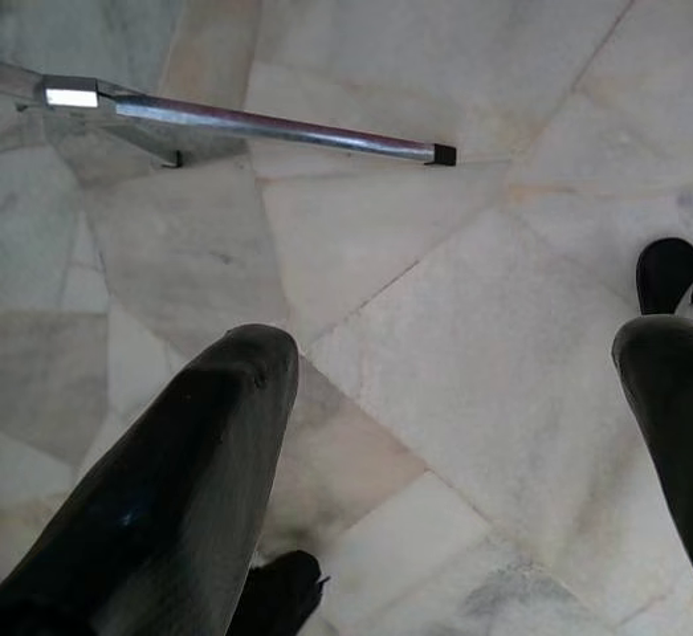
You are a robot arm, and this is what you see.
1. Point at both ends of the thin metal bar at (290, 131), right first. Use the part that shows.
(441, 154) and (113, 104)
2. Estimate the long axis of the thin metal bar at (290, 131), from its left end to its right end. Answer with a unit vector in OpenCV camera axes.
[0.86, -0.08, 0.51]
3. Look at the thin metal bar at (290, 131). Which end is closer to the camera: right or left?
Left
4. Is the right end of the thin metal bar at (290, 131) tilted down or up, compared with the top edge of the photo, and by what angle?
9° down
